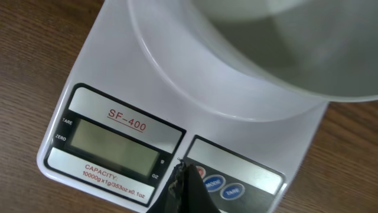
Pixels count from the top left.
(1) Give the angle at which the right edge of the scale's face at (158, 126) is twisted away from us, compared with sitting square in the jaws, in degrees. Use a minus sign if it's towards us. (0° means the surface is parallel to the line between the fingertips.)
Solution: 5
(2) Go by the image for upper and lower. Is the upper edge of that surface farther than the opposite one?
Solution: no
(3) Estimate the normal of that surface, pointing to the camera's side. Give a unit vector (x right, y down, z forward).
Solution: (0.08, 0.14, -0.99)
